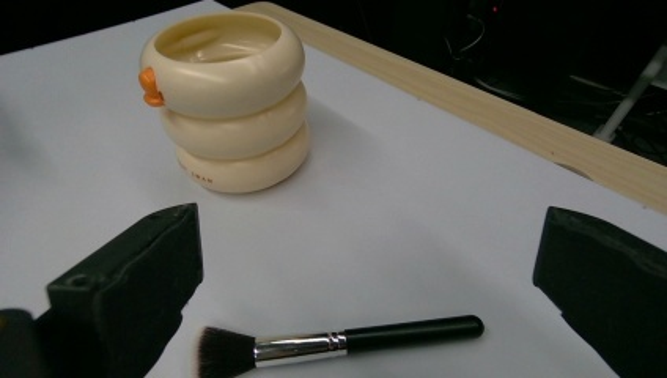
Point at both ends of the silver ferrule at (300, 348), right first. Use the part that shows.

(346, 342) and (254, 353)

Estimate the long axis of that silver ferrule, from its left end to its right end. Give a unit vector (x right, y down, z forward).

[0.99, -0.09, 0.09]

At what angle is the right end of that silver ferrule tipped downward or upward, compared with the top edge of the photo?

Up by 7 deg.

